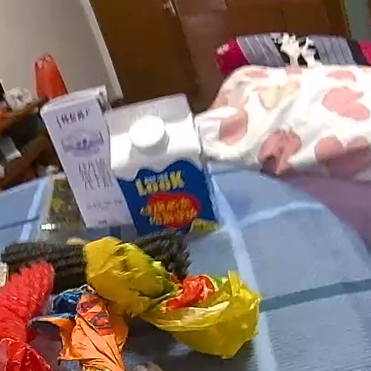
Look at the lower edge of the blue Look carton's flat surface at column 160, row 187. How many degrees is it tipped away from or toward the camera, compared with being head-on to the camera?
Away by 31°
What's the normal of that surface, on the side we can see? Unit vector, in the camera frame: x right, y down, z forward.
x=0.02, y=0.51, z=-0.86
